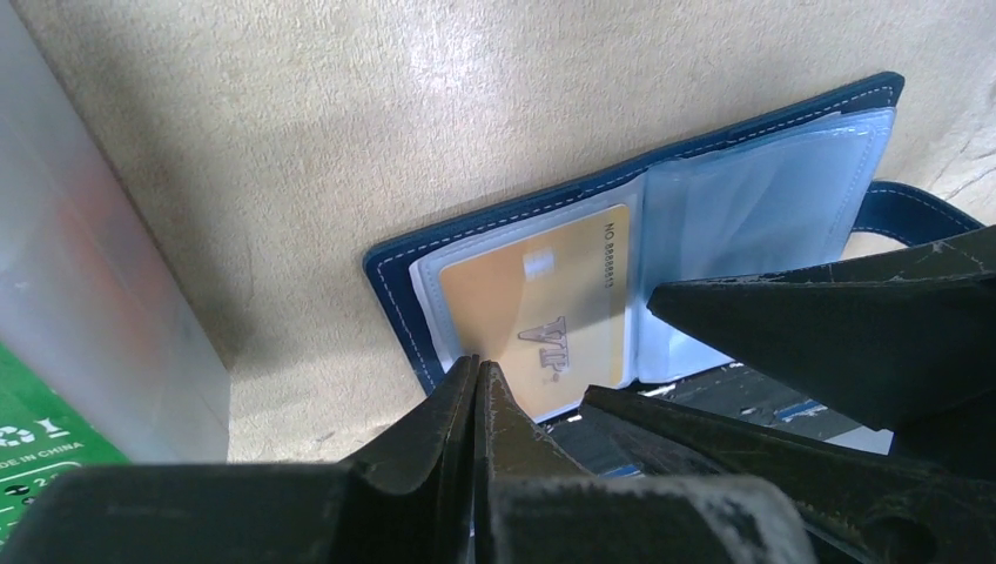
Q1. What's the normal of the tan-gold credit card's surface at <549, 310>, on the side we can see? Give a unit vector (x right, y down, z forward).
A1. x=0.30, y=0.62, z=-0.72

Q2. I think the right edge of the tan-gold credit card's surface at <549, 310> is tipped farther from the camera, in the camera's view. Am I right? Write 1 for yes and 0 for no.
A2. 1

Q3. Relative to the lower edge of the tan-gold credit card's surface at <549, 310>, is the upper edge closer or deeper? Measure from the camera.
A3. Closer

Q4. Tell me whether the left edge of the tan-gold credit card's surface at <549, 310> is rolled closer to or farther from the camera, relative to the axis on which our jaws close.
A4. Closer

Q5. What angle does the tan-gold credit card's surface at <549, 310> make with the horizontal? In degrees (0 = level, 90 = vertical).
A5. 1 deg

